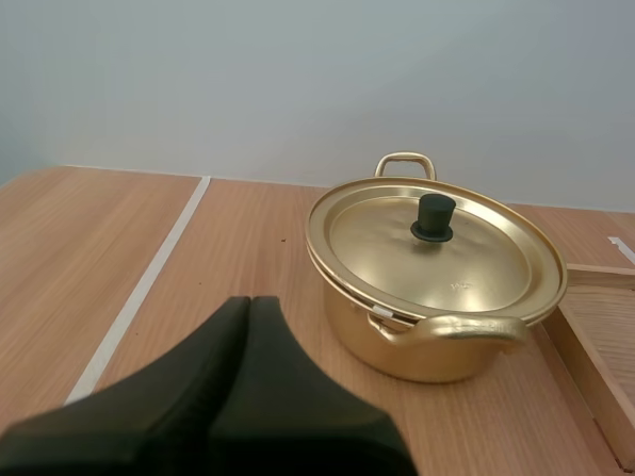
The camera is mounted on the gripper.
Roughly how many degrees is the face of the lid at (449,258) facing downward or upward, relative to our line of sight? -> 56 degrees upward
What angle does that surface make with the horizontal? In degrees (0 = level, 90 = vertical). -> 2 degrees
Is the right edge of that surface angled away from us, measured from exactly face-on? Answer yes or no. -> yes
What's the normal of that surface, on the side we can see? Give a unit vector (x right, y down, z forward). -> x=0.11, y=-0.82, z=-0.56
